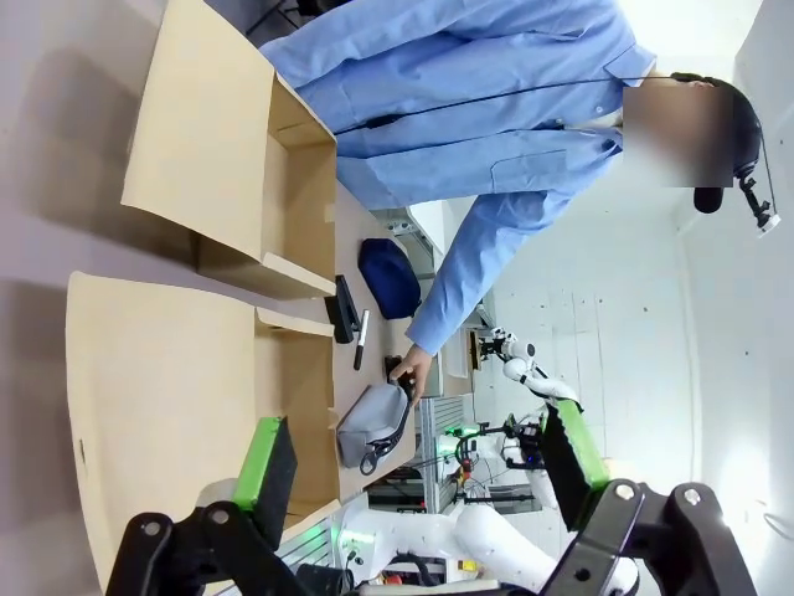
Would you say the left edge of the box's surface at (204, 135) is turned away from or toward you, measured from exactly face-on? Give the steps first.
Normal (right, down, forward): [0.97, -0.08, -0.22]
Result: toward me

